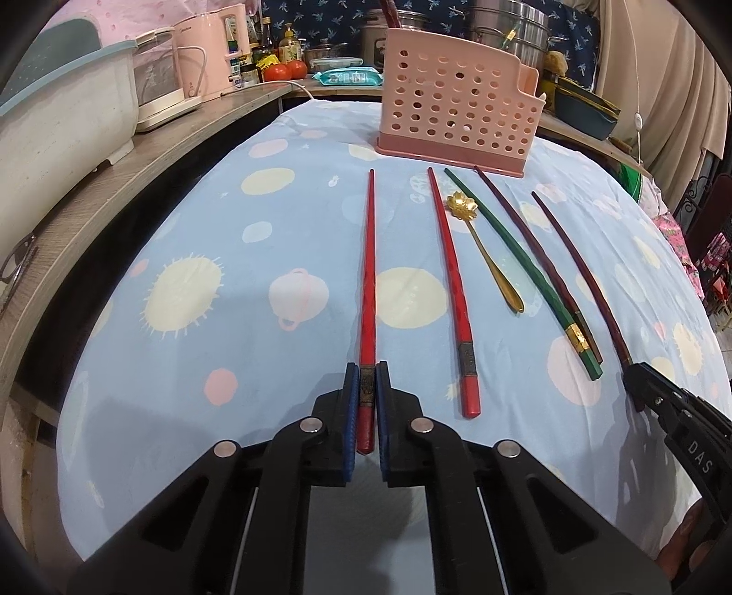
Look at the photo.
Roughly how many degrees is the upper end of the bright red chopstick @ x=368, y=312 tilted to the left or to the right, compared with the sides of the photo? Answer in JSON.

{"direction": "right", "degrees": 1}

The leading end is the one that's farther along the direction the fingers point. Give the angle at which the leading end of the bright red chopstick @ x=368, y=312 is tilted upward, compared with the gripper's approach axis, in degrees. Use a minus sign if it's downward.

35

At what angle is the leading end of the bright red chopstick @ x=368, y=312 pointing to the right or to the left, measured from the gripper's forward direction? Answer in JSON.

{"direction": "right", "degrees": 2}

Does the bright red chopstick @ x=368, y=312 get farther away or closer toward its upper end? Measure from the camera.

Farther away.

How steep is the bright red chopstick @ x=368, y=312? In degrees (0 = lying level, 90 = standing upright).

2°.

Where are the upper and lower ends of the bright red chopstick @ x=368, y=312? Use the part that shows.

x=371, y=169 and x=365, y=455

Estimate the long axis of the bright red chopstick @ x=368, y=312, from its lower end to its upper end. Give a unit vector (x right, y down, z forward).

[0.02, -0.77, 0.64]

